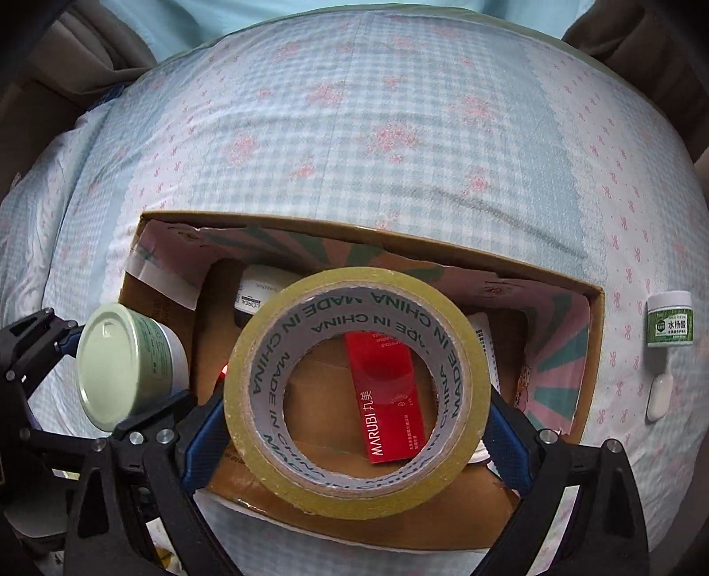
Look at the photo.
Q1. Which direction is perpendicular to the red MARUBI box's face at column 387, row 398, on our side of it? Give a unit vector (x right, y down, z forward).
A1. (-0.19, -0.17, -0.97)

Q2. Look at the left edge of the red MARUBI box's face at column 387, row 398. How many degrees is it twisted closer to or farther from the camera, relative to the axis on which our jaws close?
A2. 11 degrees farther.

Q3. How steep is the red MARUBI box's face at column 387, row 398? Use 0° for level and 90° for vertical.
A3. 2 degrees.

